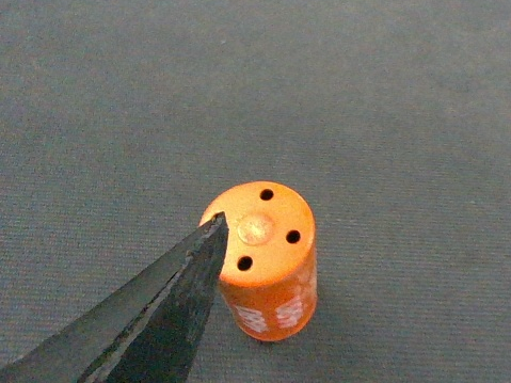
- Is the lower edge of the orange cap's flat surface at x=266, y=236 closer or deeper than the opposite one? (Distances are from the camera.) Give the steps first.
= Normal (right, down, forward): [-0.13, -0.53, -0.84]
Result: Closer
